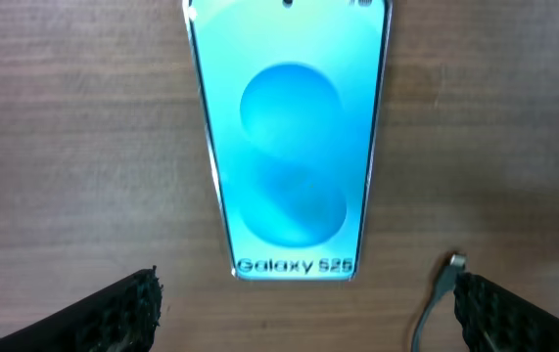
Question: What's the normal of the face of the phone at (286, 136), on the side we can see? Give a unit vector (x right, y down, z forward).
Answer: (-0.07, 0.53, -0.85)

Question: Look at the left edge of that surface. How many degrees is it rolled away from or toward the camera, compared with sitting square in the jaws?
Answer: Toward by 1 degree

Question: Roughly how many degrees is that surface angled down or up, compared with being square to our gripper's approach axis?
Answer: Down by 6 degrees

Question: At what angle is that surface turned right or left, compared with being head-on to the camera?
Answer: Left by 4 degrees

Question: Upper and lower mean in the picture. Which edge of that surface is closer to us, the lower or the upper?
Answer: Upper

